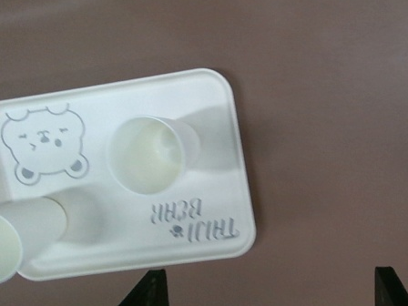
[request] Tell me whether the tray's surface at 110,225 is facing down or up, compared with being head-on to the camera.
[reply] Down.
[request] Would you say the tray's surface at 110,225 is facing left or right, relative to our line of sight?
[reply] Left.
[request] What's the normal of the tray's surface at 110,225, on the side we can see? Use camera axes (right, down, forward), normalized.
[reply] [-0.30, 0.15, -0.94]
